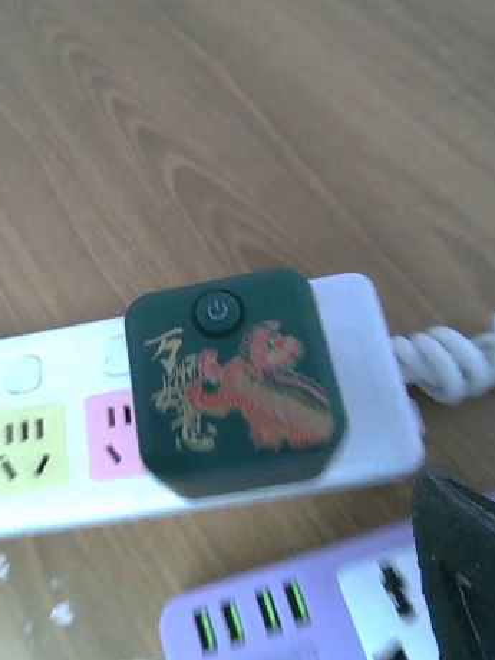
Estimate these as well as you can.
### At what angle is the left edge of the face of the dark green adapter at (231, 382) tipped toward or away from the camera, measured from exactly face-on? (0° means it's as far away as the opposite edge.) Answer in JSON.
{"direction": "away", "degrees": 4}

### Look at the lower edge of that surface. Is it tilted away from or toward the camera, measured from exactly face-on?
toward

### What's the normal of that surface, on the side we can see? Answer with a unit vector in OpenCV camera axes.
(-0.05, -0.37, -0.93)

